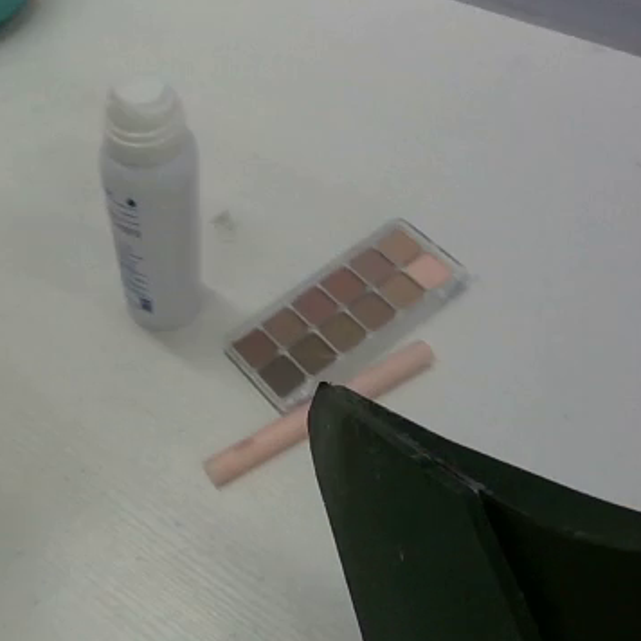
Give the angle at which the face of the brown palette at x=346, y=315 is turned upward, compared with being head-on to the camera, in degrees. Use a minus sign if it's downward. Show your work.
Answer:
Normal (right, down, forward): [0.13, -0.51, -0.85]
Result: 32
